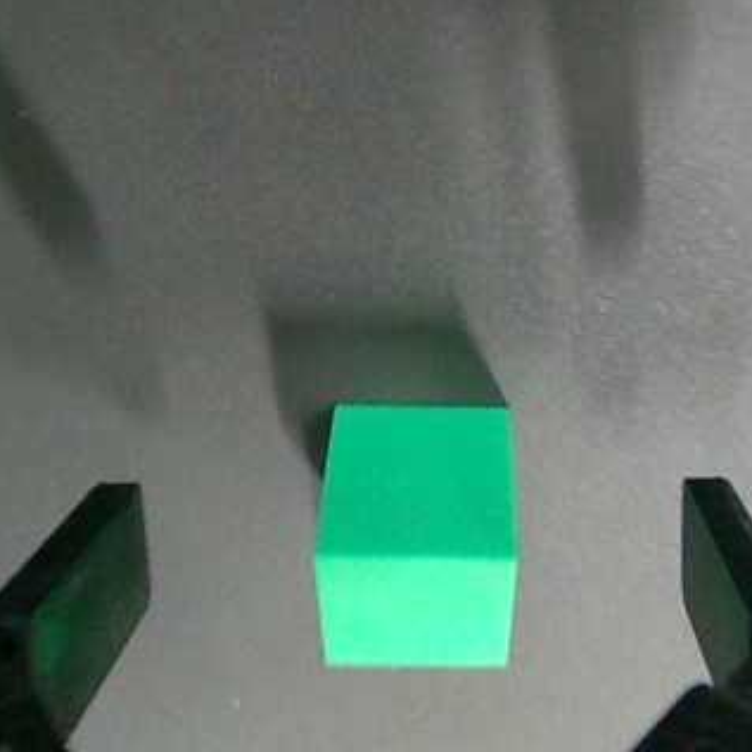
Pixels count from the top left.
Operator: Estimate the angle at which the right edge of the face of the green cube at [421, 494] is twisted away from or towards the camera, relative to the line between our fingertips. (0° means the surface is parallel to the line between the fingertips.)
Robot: away from the camera by 3 degrees
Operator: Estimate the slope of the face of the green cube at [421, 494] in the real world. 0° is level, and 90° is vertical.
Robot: 85 degrees
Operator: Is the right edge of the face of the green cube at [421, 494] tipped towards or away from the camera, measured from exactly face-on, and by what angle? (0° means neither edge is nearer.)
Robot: towards the camera by 1 degree
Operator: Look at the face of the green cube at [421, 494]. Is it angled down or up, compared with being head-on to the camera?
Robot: up
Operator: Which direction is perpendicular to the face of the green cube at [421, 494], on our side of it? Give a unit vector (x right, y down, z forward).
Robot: (-0.05, -0.62, -0.78)
